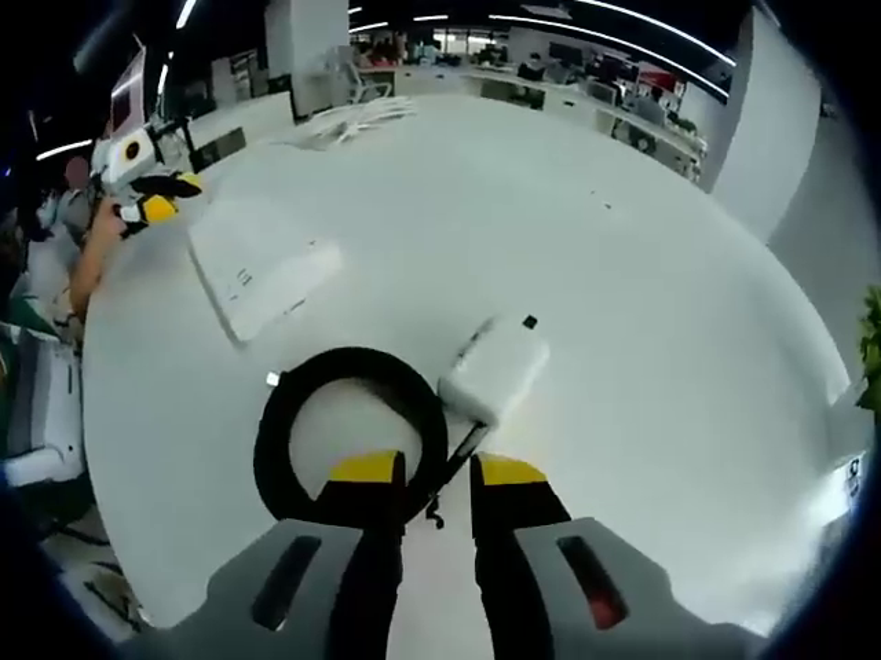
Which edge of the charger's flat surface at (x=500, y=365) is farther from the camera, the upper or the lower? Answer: Upper.
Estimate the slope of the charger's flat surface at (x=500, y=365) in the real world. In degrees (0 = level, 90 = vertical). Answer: 8 deg.
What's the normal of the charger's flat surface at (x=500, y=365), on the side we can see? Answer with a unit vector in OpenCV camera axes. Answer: [0.02, -0.49, -0.87]
